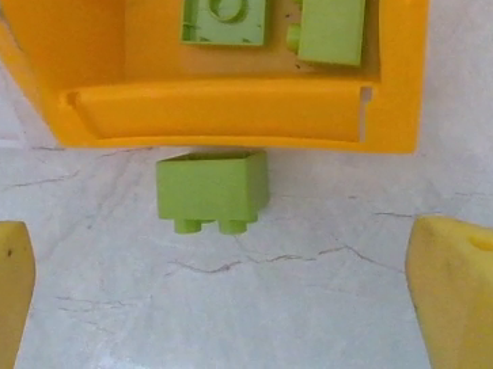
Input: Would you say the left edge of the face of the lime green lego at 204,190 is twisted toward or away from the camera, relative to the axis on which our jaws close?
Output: away from the camera
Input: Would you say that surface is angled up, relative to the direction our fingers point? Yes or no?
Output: yes
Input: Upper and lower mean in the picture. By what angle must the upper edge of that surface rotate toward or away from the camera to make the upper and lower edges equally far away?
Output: turn it 8 deg away from the camera
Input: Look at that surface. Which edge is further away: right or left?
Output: the left edge
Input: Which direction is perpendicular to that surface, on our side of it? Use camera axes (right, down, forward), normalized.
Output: [-0.23, 0.12, -0.97]
